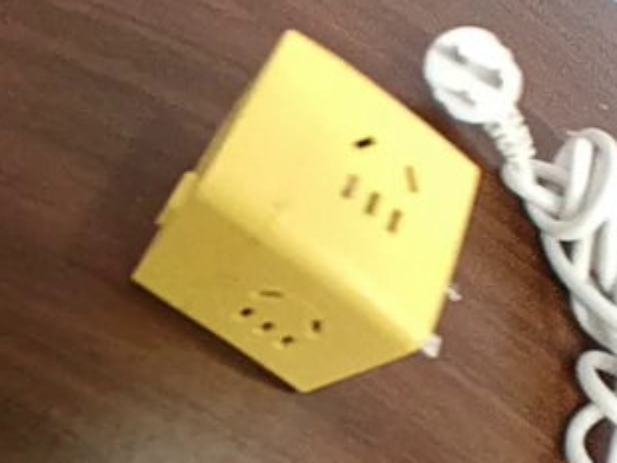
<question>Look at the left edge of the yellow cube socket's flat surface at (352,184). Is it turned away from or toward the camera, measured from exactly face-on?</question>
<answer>Toward</answer>
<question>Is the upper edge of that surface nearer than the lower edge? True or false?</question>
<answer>False</answer>
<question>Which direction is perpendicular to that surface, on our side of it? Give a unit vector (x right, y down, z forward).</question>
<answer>(0.48, -0.39, -0.79)</answer>
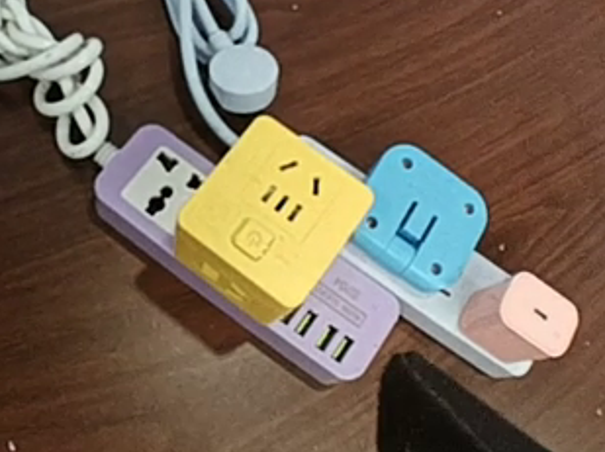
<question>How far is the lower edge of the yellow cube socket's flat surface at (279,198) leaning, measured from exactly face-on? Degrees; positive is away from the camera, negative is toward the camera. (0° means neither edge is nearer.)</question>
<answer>-18</answer>
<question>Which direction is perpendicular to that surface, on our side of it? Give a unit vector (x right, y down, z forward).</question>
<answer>(0.21, -0.27, -0.94)</answer>
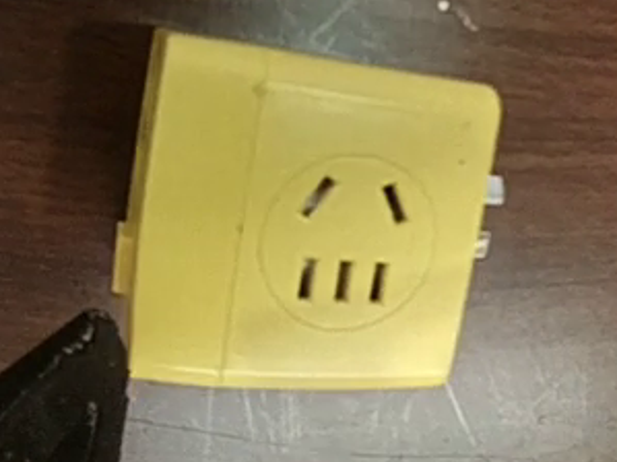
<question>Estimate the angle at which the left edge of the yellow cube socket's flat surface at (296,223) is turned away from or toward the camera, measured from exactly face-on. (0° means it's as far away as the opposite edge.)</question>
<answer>14° toward</answer>
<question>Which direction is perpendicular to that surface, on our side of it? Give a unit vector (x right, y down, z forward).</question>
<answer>(0.25, 0.29, -0.92)</answer>
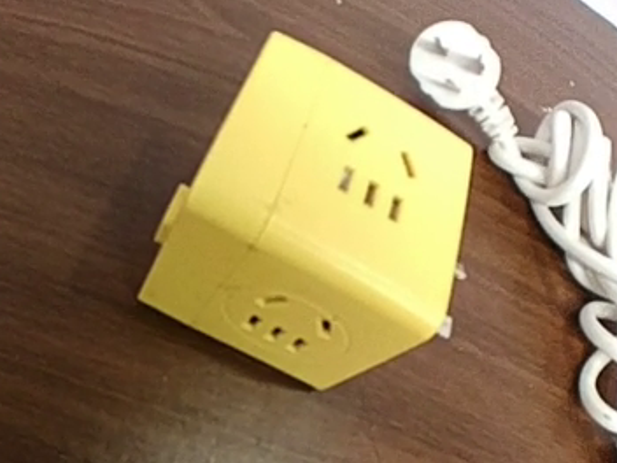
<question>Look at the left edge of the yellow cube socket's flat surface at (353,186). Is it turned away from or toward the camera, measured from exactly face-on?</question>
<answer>Toward</answer>
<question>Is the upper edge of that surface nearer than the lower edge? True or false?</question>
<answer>False</answer>
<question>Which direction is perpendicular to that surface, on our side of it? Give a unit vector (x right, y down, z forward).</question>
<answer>(0.42, -0.45, -0.79)</answer>
